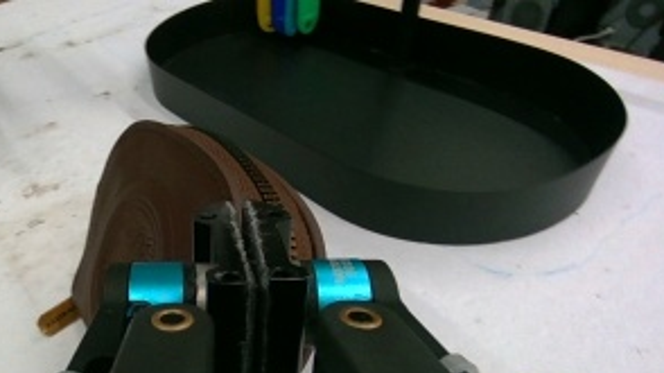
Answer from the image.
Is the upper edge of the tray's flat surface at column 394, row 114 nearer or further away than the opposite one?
further away
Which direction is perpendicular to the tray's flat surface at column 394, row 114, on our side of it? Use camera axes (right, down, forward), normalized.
x=0.04, y=-0.79, z=-0.61
